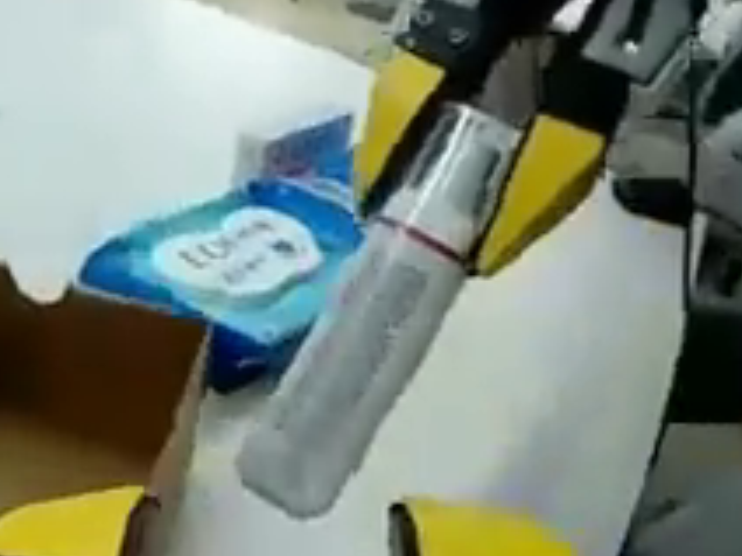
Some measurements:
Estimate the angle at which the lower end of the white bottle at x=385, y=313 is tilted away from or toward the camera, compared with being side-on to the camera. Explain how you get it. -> Ends: lower x=269, y=502; upper x=491, y=117
Axis, upper to lower (right, down, forward): x=-0.49, y=0.87, z=-0.07
Result: 2° toward
